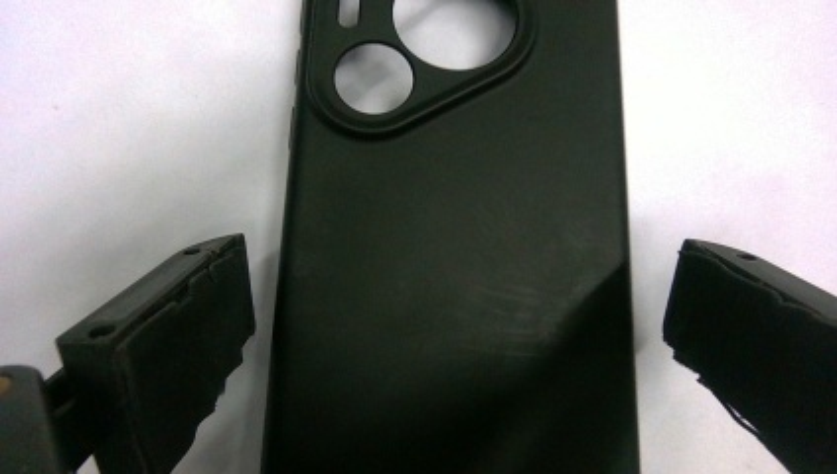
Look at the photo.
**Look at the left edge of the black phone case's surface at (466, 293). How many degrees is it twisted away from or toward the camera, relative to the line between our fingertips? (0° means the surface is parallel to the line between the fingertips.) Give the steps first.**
Normal (right, down, forward): x=0.02, y=-0.11, z=-0.99
Line between the fingertips: x=1.00, y=0.00, z=0.00
Result: 1 deg toward the camera.

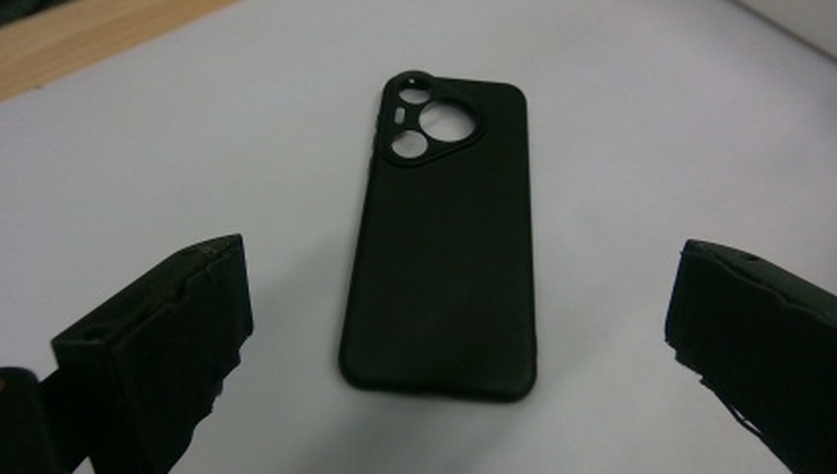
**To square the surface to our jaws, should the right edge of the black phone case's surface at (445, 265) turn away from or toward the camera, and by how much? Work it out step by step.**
Normal (right, down, forward): x=0.03, y=-0.44, z=-0.90
Line between the fingertips: x=1.00, y=0.00, z=0.00
Result: Turn it 2 deg toward the camera.

